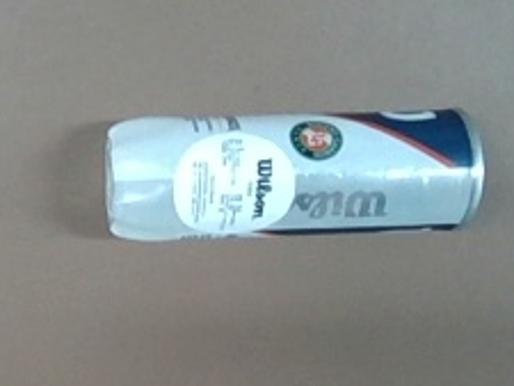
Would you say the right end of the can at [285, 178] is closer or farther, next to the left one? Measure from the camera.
Farther.

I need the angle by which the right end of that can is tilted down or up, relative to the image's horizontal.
2 degrees up.

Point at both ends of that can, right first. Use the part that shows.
[483, 172] and [107, 183]

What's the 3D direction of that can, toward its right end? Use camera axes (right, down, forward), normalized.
(0.98, -0.02, 0.22)

